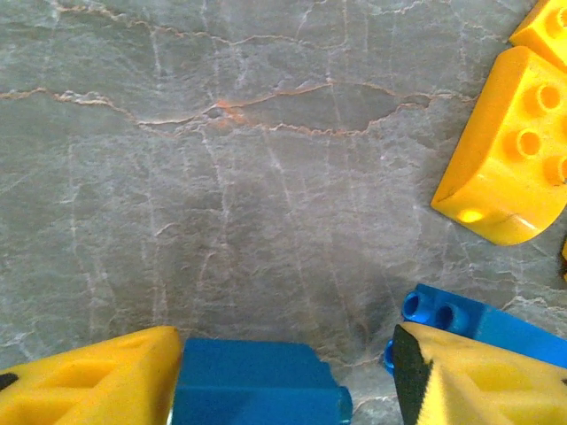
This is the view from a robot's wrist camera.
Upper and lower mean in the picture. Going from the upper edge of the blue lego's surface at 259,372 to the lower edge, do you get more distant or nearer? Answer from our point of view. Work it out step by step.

Normal (right, down, forward): x=0.09, y=-0.99, z=0.07
Result: Nearer

